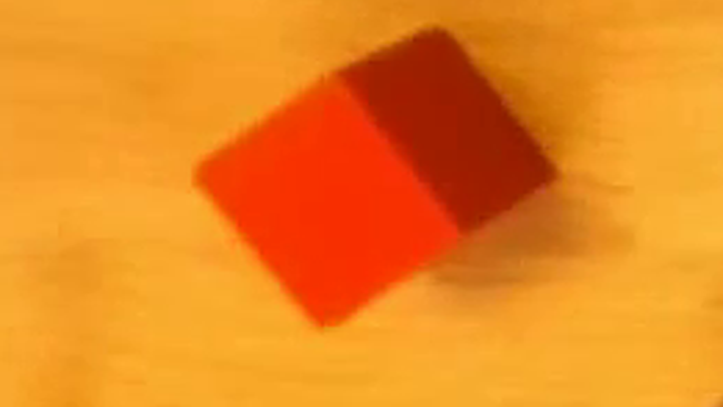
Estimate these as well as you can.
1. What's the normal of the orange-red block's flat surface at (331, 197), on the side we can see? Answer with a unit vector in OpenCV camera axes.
[-0.52, 0.34, -0.78]
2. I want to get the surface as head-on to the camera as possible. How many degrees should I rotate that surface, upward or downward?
turn it 23° up
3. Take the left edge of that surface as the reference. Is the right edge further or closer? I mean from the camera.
closer
